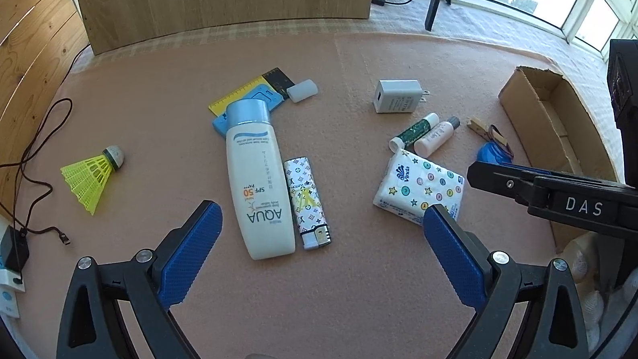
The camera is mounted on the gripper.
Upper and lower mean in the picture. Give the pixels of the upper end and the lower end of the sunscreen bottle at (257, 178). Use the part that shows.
(248, 98) and (272, 257)
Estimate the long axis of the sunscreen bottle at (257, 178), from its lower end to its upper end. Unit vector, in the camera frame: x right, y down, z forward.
[-0.22, -0.94, 0.26]
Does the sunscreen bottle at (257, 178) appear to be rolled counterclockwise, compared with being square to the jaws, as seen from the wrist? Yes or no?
yes
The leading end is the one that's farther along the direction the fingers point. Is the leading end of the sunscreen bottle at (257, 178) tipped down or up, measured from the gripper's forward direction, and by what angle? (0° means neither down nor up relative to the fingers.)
48 degrees up
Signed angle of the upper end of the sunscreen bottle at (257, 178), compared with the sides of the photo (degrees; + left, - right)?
8
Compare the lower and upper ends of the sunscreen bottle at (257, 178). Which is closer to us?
lower
